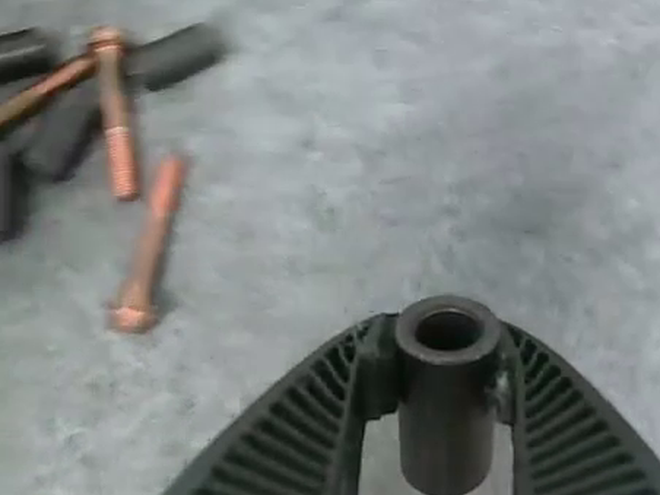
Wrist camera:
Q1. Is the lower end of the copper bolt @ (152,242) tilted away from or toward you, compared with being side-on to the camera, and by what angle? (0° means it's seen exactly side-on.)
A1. Toward me by 17 degrees

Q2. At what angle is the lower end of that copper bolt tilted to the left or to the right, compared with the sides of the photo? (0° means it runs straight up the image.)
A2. To the left by 16 degrees

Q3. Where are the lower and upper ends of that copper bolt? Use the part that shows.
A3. (126,332) and (177,154)

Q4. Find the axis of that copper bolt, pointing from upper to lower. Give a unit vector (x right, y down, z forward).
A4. [-0.16, 0.93, -0.33]

